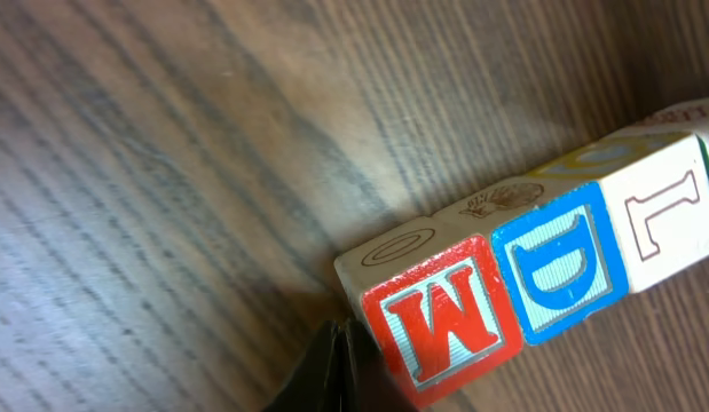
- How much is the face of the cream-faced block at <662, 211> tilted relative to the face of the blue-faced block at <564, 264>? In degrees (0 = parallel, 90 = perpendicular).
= 1°.
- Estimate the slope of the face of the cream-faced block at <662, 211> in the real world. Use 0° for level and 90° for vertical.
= 3°.
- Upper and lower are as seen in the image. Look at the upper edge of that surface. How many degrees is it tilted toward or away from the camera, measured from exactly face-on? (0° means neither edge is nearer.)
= 7° toward the camera.
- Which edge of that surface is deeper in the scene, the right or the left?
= The right edge.
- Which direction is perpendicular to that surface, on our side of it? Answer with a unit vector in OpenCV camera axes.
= [0.16, 0.07, -0.98]
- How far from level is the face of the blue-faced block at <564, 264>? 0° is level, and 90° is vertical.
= 3°.
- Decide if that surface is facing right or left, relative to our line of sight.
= Right.
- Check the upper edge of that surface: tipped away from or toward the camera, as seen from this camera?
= Toward the camera.
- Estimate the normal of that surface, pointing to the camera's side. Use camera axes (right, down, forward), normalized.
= [0.18, 0.07, -0.98]
